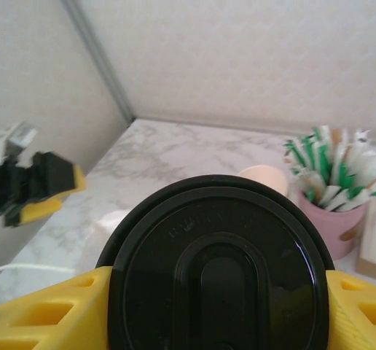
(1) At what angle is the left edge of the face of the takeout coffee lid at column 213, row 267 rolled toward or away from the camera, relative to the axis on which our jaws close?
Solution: toward the camera by 3 degrees
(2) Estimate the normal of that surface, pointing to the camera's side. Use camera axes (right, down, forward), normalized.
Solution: (-0.05, -0.39, -0.92)
